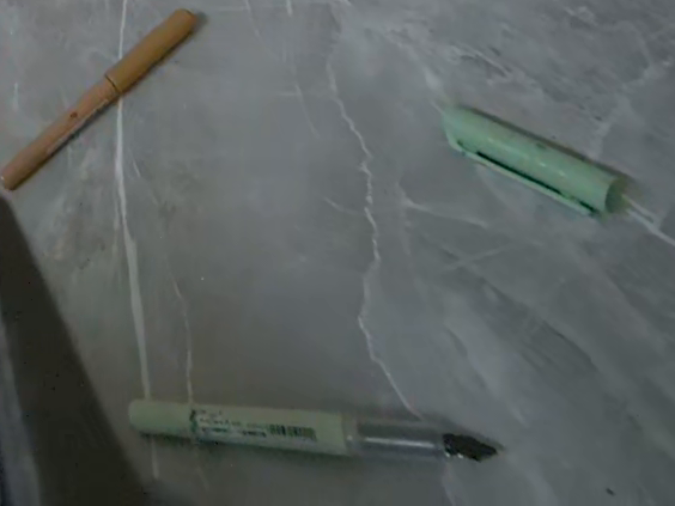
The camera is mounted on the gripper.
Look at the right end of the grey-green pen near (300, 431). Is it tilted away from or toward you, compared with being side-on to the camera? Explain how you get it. Ends: right (496, 448); left (129, 417)
Axis, left to right (right, down, forward): [0.98, -0.13, -0.16]
Result: toward
